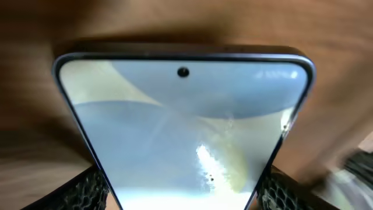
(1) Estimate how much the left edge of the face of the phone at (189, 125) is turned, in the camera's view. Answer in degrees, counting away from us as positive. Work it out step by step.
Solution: Normal (right, down, forward): (-0.02, 0.60, -0.80)
Result: 1
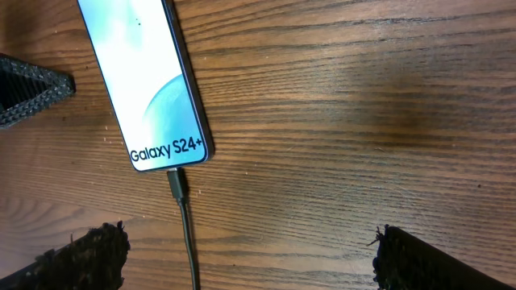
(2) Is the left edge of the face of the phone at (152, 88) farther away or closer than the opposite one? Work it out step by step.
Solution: Normal (right, down, forward): (-0.40, 0.26, -0.88)
Result: farther away
